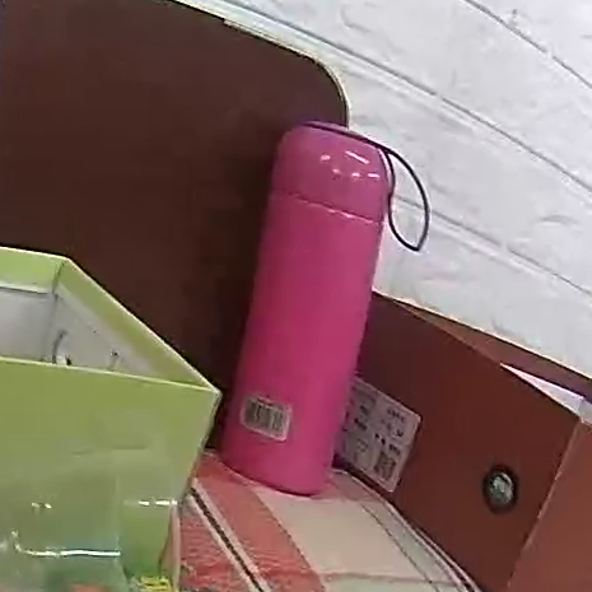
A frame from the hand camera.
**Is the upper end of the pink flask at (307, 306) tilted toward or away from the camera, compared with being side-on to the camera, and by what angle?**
6° toward the camera

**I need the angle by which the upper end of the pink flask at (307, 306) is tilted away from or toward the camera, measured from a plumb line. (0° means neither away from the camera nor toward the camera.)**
3° away from the camera

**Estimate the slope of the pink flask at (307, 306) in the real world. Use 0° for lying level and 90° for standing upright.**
83°

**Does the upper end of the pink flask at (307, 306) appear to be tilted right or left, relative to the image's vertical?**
right

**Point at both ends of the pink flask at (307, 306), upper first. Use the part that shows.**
(336, 126) and (266, 486)

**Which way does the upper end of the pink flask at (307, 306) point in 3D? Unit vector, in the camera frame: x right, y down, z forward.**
(0.23, -0.97, -0.10)

